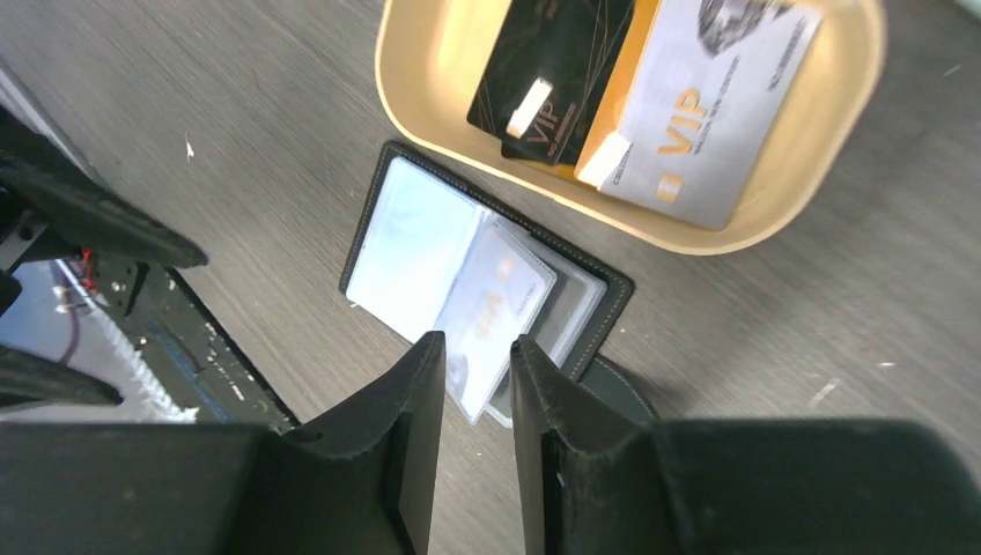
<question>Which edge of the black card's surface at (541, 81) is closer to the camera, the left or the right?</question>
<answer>the right edge</answer>
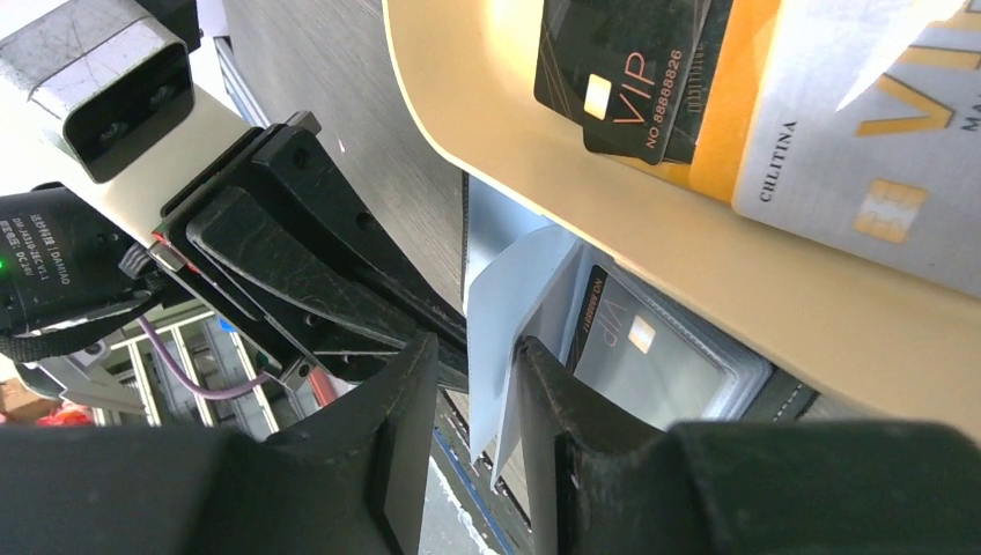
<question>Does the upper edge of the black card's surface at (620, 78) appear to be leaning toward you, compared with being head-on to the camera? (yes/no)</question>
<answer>yes</answer>
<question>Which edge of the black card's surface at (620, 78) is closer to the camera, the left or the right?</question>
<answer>the right edge</answer>
